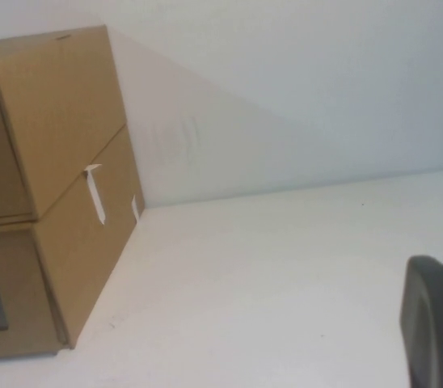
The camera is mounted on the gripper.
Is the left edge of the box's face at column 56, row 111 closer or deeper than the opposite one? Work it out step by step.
Normal (right, down, forward): [0.99, -0.07, -0.09]
Result: closer
